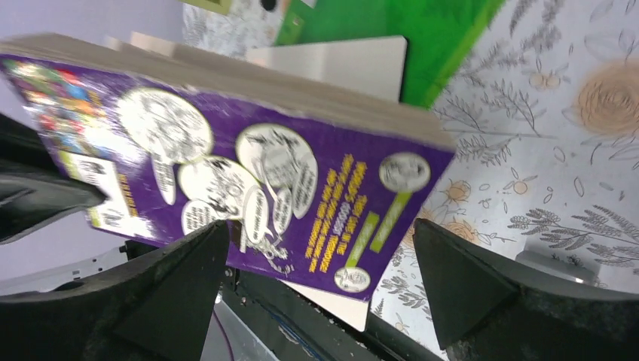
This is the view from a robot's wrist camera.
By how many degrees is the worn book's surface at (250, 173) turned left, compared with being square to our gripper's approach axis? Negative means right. 7
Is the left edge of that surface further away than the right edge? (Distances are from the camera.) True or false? True
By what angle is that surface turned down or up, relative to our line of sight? 41 degrees down
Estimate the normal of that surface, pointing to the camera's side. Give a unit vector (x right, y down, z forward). (-0.13, 0.65, -0.75)
